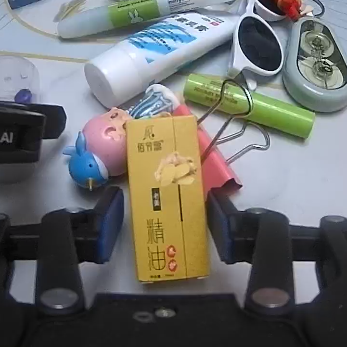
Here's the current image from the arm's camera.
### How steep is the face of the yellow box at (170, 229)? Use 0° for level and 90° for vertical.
21°

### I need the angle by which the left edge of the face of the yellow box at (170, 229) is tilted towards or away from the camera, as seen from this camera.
1° towards the camera

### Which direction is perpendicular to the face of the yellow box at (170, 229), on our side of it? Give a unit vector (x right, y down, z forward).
[0.02, -0.08, -1.00]

